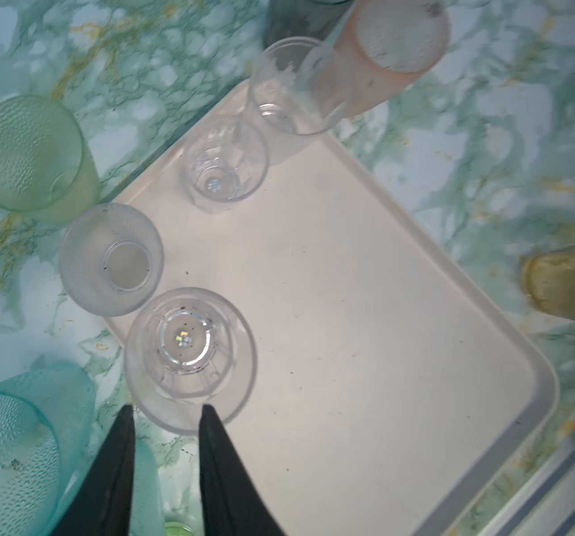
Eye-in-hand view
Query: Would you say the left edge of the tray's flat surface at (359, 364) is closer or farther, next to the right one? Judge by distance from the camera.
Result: closer
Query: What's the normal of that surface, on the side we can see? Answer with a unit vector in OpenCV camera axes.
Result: [0.35, -0.07, -0.93]
